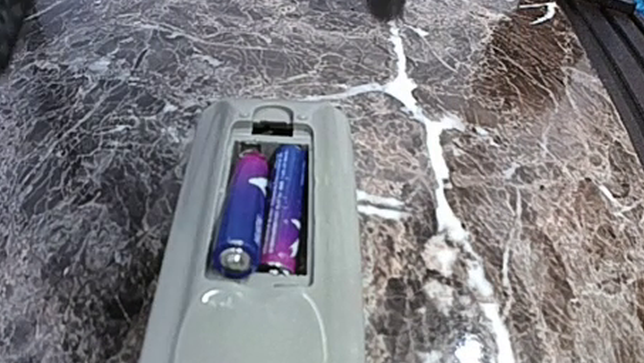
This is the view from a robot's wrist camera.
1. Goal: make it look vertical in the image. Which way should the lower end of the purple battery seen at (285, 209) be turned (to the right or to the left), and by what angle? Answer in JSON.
{"turn": "right", "degrees": 6}
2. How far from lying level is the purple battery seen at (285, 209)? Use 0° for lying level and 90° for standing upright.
0°
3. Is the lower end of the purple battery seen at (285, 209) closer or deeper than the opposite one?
Closer
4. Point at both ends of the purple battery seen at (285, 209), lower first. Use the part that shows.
(278, 272) and (292, 146)
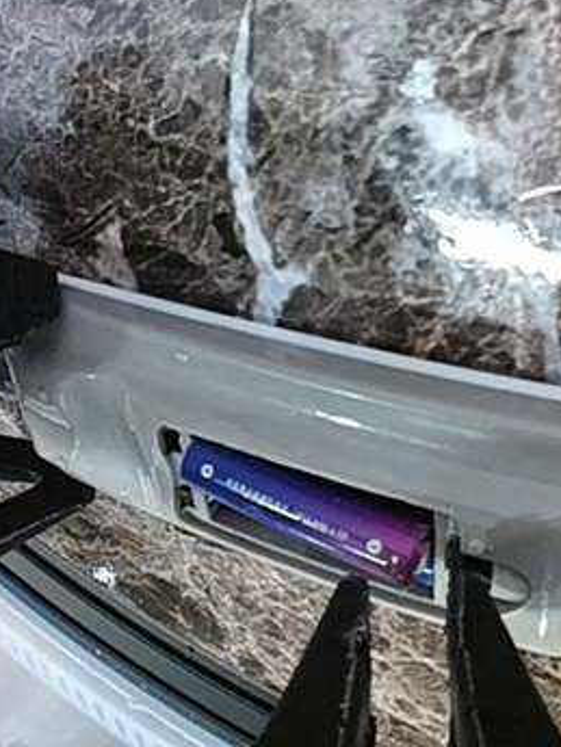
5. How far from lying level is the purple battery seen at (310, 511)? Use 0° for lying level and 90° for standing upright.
3°
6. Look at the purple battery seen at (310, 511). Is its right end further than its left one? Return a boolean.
False
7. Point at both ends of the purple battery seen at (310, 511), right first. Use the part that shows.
(440, 559) and (183, 456)
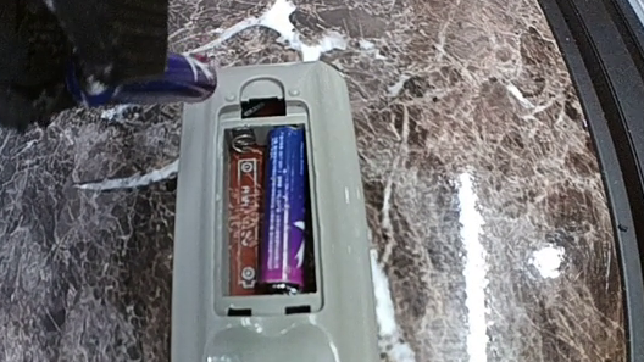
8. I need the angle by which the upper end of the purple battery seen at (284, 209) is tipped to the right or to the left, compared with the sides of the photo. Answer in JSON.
{"direction": "right", "degrees": 1}
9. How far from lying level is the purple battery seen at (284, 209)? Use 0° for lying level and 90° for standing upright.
0°
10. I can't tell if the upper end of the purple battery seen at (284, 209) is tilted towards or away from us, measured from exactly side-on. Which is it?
Away
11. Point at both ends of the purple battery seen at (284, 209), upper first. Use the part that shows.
(285, 126) and (283, 292)
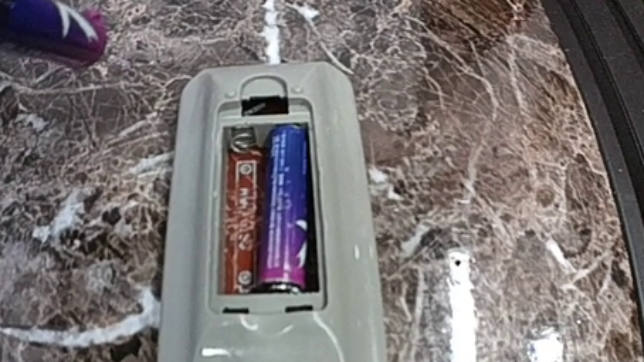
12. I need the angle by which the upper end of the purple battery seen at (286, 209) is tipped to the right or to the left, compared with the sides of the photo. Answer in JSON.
{"direction": "right", "degrees": 4}
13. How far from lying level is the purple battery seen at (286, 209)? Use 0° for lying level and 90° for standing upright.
2°
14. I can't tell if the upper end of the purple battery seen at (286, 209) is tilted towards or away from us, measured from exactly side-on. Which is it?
Away
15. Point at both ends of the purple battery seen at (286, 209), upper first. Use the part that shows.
(291, 125) and (280, 292)
